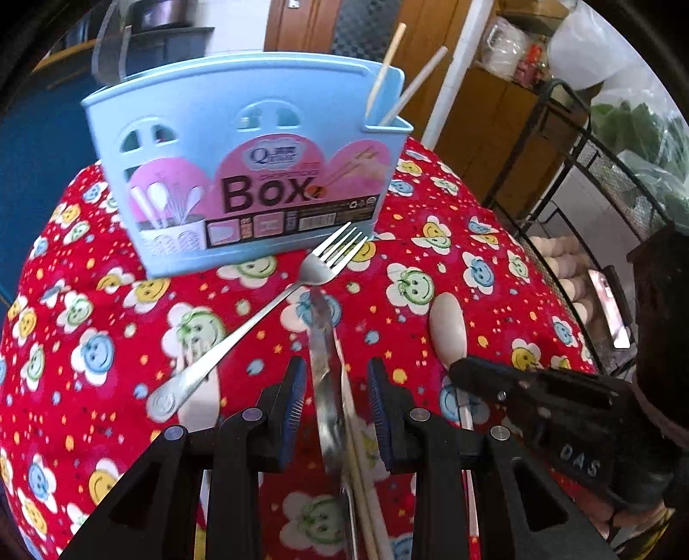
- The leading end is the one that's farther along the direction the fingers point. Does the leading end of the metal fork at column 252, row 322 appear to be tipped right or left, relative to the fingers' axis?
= Right.
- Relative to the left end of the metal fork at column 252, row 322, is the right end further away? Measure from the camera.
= Yes.
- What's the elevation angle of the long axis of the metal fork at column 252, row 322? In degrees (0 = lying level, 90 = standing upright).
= 1 degree.
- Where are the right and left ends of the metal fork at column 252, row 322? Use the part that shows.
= column 363, row 231 and column 149, row 416
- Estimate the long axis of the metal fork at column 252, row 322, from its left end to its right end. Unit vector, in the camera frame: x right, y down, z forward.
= [0.61, -0.56, 0.56]
